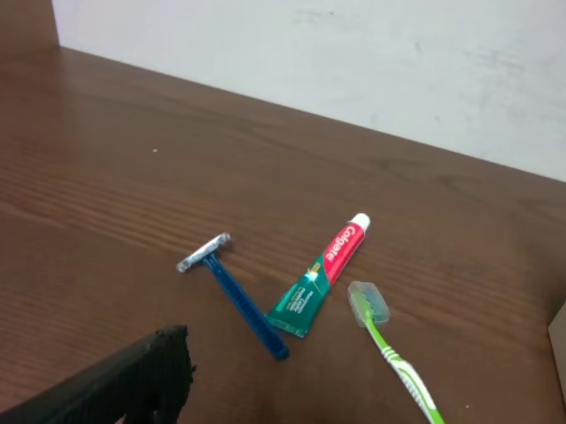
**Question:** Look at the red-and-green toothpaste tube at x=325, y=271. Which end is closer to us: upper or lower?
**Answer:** the lower end

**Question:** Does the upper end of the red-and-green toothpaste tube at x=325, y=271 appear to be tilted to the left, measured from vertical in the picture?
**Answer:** no

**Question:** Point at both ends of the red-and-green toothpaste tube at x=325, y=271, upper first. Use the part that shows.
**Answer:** x=366, y=215 and x=281, y=331

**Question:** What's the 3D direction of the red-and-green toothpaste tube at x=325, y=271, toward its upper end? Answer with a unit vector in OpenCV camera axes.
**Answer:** [0.55, -0.55, 0.63]

